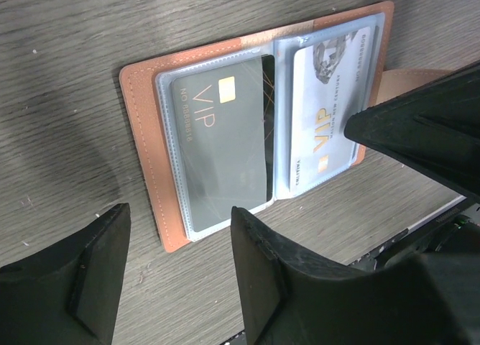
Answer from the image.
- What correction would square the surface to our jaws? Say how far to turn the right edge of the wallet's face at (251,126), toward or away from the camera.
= turn it 23 degrees toward the camera
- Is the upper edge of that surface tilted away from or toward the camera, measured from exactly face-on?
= toward
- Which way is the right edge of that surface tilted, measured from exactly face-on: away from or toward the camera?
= away
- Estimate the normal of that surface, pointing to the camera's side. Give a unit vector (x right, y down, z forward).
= (0.53, 0.42, -0.74)
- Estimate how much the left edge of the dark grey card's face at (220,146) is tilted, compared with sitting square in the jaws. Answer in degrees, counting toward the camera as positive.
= 23
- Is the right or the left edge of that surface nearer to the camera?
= left
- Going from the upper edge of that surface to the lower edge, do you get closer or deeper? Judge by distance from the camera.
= deeper
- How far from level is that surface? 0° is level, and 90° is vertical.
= 2 degrees
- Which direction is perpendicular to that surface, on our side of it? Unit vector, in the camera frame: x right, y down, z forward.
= (0.54, 0.42, -0.73)
